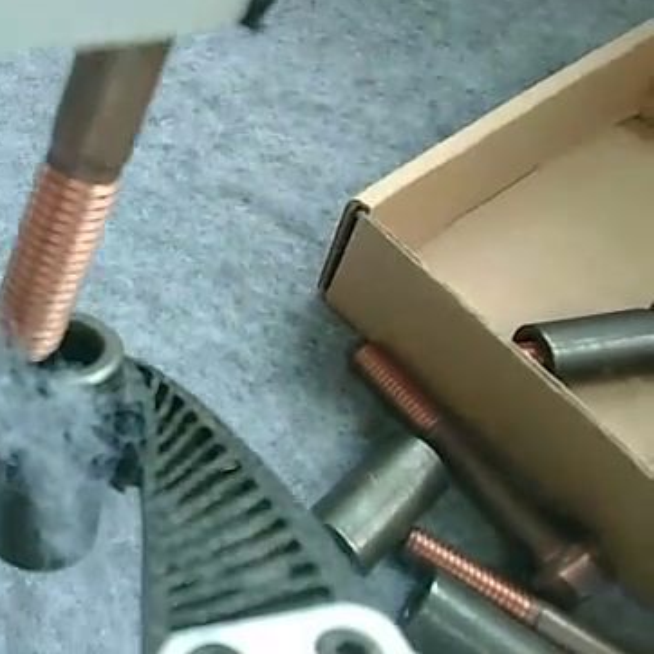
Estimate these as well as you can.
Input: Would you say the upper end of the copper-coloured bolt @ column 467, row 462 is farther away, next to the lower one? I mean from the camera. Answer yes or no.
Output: yes
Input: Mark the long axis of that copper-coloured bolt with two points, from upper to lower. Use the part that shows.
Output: column 360, row 348 and column 591, row 594
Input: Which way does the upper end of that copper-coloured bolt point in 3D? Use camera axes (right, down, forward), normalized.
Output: [-0.62, -0.69, 0.36]
